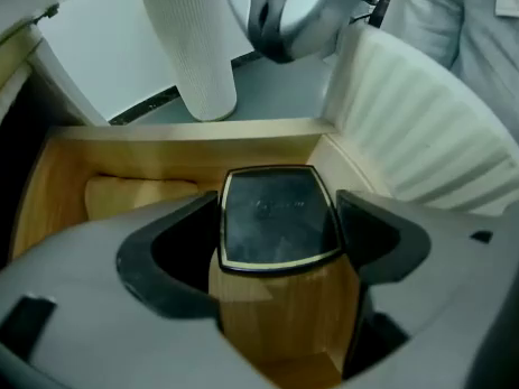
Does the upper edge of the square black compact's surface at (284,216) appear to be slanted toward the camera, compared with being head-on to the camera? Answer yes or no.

No

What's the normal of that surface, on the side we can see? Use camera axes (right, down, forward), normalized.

[-0.04, -0.45, -0.89]

